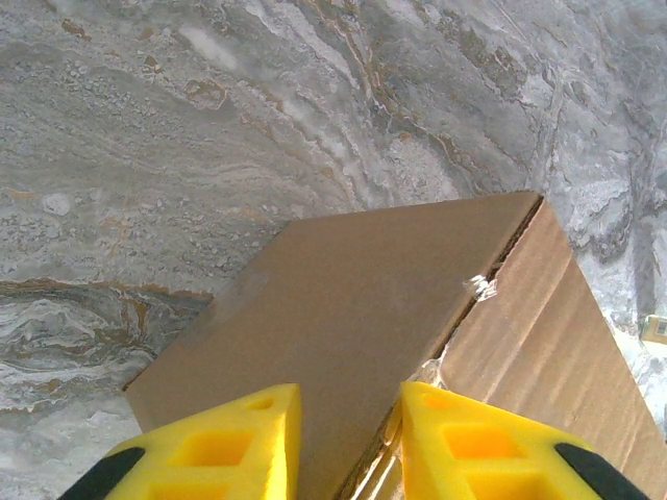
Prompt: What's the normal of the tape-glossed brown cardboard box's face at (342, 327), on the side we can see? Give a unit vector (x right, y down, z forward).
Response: [-0.57, -0.74, -0.36]

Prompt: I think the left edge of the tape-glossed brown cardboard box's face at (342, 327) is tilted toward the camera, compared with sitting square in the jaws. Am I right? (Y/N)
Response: N

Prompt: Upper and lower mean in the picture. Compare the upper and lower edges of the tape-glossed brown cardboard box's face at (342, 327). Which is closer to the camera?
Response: lower

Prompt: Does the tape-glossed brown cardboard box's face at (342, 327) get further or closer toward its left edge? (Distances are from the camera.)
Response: further

